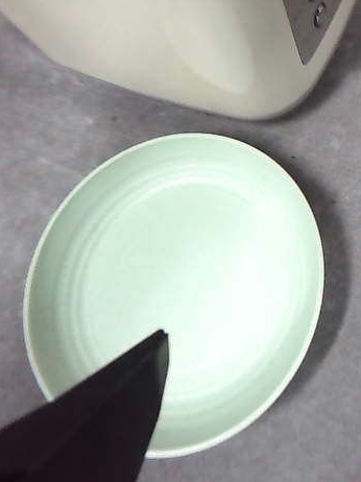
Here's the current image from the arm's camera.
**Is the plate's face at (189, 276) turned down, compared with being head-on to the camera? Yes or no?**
no

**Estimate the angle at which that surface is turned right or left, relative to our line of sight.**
left by 22°

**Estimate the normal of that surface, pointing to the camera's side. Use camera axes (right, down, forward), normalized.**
x=-0.38, y=-0.29, z=-0.88

